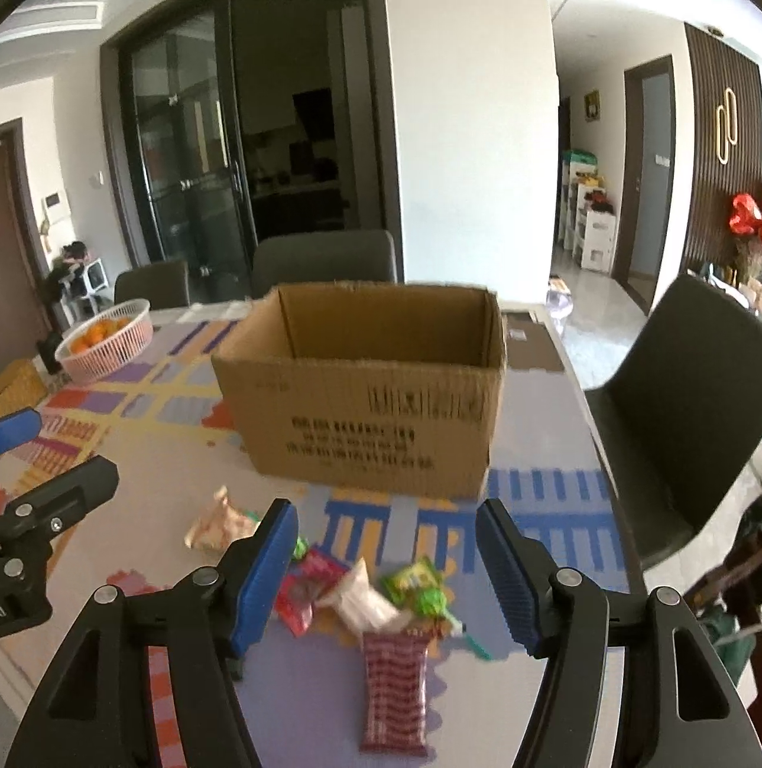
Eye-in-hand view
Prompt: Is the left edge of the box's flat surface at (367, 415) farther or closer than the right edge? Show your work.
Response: Normal (right, down, forward): x=-0.21, y=0.62, z=-0.76
Result: Farther

